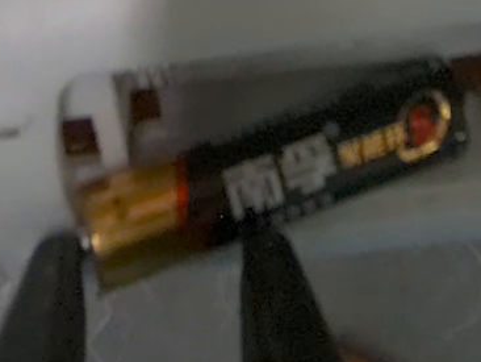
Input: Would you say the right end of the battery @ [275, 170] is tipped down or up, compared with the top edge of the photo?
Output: up
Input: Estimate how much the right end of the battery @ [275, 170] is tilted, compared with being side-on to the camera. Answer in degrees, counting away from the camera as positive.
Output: 5
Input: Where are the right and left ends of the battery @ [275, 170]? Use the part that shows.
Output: [463, 95] and [84, 247]
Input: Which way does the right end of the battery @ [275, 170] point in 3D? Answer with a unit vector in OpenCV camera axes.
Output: [0.94, -0.33, 0.05]
